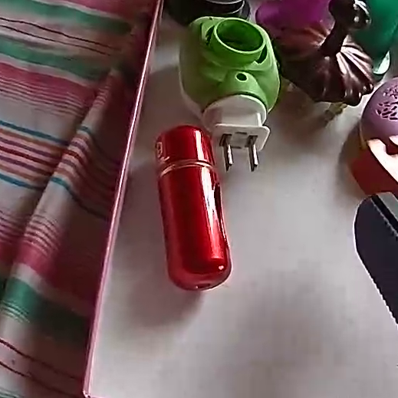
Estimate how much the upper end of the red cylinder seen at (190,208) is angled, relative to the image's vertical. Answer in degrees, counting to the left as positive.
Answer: 6
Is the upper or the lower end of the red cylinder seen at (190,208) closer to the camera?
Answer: the lower end
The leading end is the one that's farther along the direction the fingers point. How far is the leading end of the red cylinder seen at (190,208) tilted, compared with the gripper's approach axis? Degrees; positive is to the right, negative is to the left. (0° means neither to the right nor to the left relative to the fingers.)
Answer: -4
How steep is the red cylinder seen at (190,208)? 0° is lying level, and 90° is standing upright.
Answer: 4 degrees
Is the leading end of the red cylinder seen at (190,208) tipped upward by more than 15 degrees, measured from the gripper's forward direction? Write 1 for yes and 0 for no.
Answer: 1
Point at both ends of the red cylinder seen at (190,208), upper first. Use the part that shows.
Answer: (181,125) and (199,291)
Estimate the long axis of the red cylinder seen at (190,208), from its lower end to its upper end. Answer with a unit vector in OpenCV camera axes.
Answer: x=-0.11, y=-0.90, z=0.43
